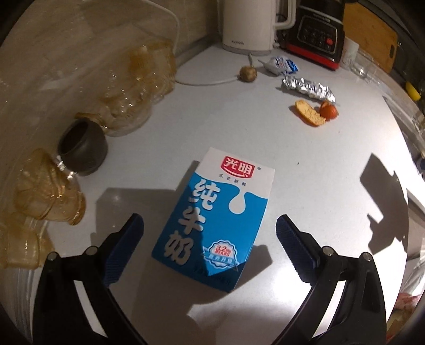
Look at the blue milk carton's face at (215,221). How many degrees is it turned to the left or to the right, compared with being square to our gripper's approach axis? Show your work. Normal (right, down, forward): x=-0.02, y=-0.47, z=-0.88
Fingers: x=-0.03, y=-0.27, z=0.96
Result: left by 4 deg
